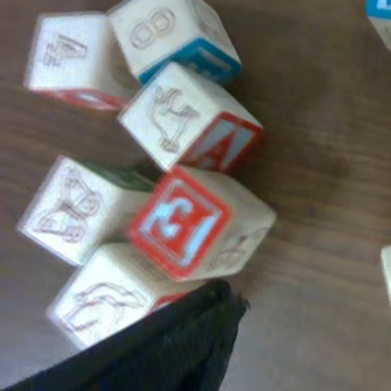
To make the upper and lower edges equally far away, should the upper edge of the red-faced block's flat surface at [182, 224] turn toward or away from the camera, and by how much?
turn it 2 degrees toward the camera

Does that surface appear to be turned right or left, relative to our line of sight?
left

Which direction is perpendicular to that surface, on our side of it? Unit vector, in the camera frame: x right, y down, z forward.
x=-0.58, y=-0.08, z=-0.81

